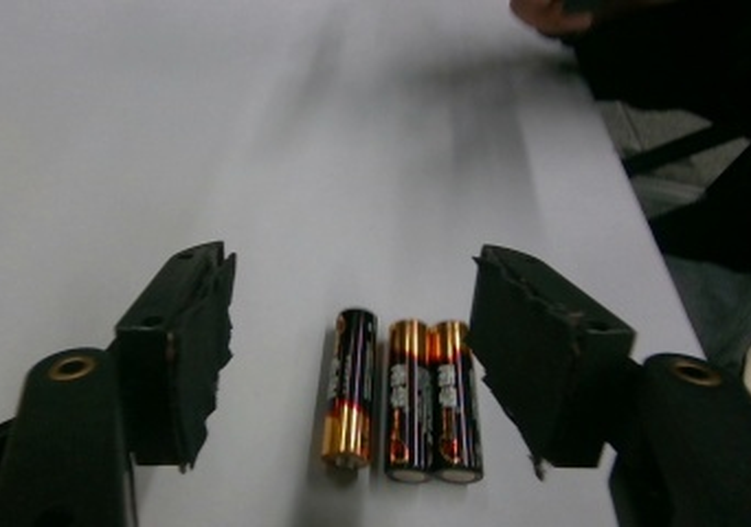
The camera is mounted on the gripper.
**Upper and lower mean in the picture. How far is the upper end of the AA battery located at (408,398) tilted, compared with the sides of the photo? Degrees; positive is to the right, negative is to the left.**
-1

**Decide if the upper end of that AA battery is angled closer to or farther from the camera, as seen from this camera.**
farther

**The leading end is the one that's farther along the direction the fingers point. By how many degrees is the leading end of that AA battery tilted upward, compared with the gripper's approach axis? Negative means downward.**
35

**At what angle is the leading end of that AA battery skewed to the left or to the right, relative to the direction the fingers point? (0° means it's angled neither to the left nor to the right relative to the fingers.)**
right by 8°

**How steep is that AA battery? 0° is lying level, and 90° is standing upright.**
2°

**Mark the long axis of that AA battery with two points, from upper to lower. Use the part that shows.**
(407,321) and (410,481)

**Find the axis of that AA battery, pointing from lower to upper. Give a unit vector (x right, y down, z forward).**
x=0.02, y=-0.79, z=0.61

